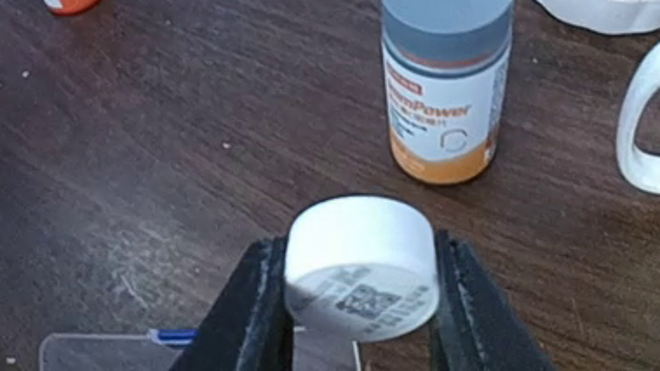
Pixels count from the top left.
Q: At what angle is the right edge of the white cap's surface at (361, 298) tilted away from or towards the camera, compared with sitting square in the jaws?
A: 3° away
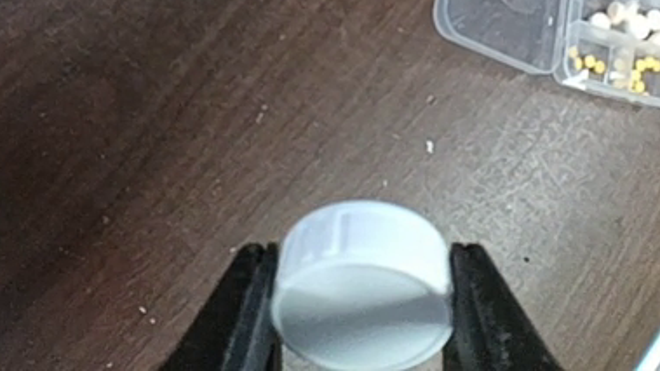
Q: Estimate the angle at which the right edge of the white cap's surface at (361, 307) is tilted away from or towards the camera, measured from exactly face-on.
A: 1° towards
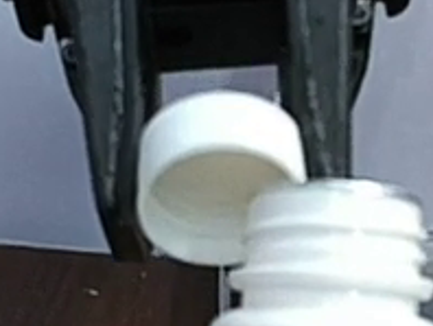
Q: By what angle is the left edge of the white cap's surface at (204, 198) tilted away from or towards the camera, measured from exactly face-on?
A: 3° towards
